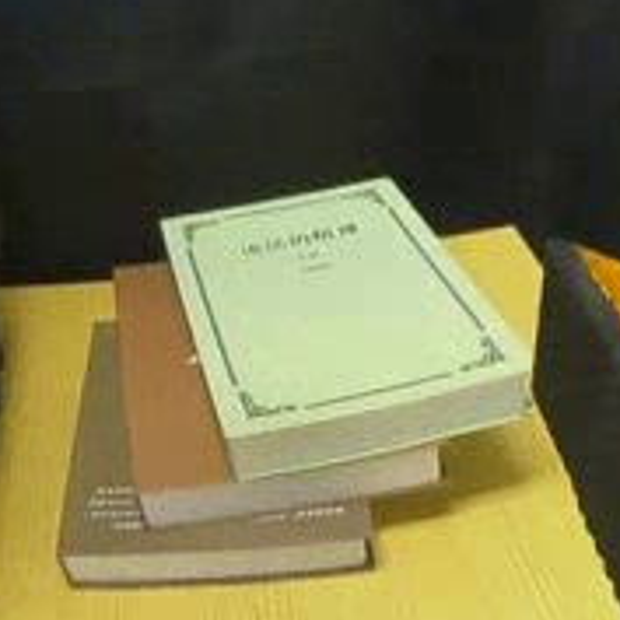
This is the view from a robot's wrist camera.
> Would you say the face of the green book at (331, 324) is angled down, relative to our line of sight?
No.
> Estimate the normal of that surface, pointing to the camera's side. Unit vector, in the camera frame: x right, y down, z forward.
x=-0.13, y=-0.81, z=-0.57
